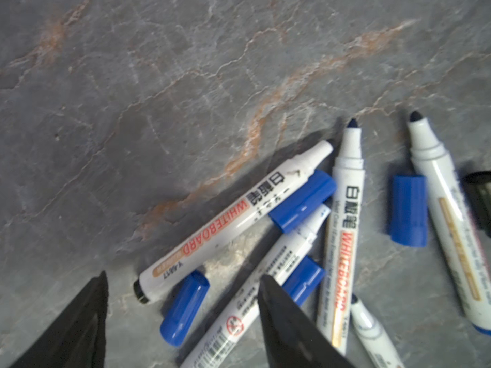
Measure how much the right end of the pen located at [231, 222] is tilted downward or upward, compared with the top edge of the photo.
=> 38° upward
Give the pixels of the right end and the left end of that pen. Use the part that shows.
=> [331, 144] and [136, 296]
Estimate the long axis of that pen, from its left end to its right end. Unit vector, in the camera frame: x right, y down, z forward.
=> x=0.78, y=-0.60, z=0.15
